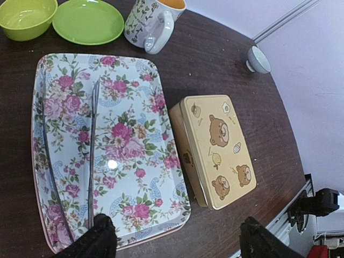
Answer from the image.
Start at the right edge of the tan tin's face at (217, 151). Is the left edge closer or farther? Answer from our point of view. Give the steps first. Normal (right, down, forward): [0.46, -0.26, -0.85]
Result: Closer.
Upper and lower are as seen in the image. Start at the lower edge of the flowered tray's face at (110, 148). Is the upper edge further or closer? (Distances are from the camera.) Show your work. Normal (right, down, forward): [0.51, -0.32, -0.80]
Result: Further.
